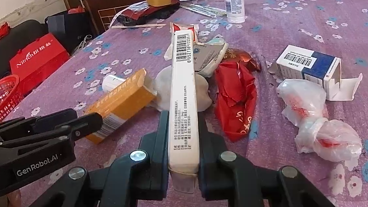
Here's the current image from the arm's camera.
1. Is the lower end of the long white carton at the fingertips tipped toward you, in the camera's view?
Yes.
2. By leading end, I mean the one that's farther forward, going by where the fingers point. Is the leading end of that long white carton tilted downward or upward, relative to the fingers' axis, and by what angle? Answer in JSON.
{"direction": "up", "degrees": 27}
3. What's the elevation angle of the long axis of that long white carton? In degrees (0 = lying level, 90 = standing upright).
11 degrees.
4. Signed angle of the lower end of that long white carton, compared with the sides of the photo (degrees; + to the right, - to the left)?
0
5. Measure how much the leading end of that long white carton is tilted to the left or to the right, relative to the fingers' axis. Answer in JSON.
{"direction": "right", "degrees": 1}
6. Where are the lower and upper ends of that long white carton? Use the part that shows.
[184, 193] and [183, 26]
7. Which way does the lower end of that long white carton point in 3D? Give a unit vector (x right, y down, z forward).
x=0.00, y=0.80, z=-0.60
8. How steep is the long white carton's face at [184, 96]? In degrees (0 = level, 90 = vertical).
12 degrees.
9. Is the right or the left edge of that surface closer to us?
The right edge.
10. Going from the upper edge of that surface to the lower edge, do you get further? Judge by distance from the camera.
No.
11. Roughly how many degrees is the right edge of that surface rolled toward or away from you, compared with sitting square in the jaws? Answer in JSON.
{"direction": "toward", "degrees": 8}
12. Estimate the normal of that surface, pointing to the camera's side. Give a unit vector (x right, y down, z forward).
x=-0.12, y=-0.61, z=-0.78
